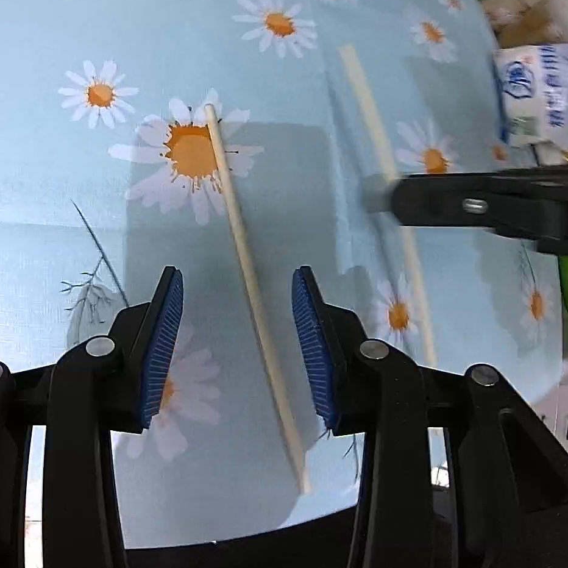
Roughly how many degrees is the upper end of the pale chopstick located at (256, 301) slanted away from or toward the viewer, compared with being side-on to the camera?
6 deg toward the viewer
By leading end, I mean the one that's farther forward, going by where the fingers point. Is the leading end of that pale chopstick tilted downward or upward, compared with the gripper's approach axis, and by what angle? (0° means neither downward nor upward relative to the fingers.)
61 deg upward
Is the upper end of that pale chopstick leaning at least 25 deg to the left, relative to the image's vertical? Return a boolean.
false
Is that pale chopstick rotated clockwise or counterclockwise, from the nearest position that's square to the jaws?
counterclockwise
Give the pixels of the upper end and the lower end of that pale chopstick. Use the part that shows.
(207, 104) and (306, 494)
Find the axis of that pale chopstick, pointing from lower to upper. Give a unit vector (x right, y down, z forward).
[-0.25, -0.97, -0.06]
